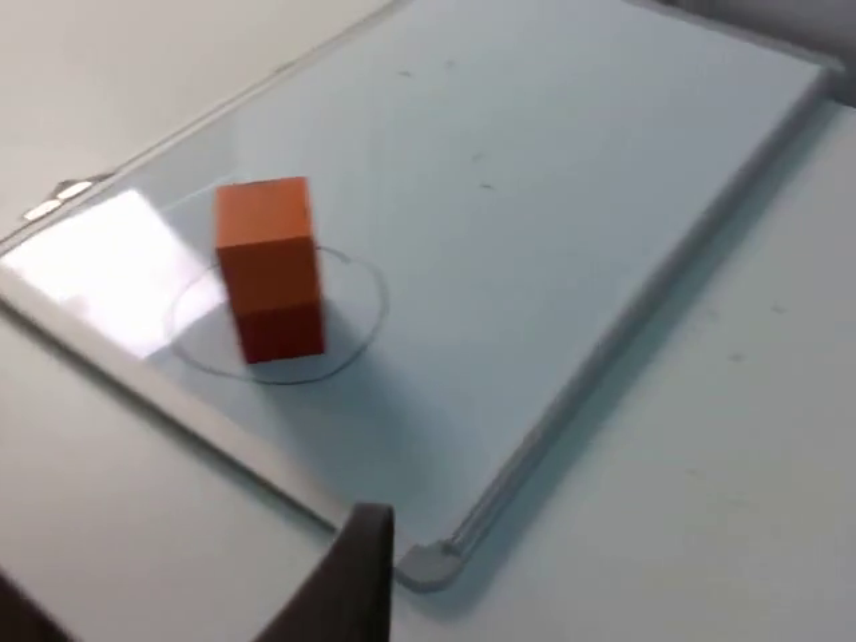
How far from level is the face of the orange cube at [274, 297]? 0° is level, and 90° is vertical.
88°
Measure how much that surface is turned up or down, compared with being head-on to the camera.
Down by 47°
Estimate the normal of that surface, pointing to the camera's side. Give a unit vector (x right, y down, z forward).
(0.20, 0.75, -0.63)
